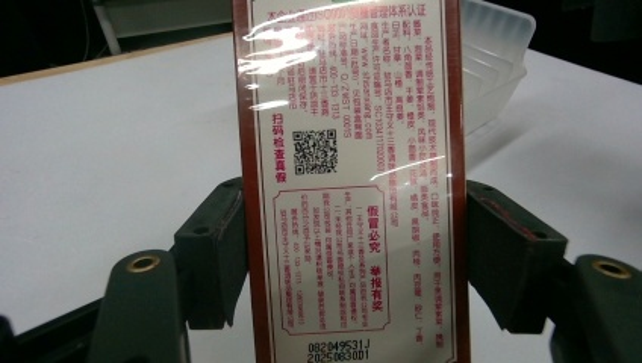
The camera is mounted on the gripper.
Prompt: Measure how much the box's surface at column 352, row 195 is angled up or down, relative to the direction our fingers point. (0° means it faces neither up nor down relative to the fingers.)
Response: 13 degrees up

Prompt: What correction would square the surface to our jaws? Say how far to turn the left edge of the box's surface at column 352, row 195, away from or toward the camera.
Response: turn it 1 degree away from the camera

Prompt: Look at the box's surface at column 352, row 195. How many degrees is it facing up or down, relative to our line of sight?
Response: 7 degrees down

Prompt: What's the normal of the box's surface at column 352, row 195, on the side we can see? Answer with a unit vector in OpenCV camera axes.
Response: (0.01, 0.07, -1.00)

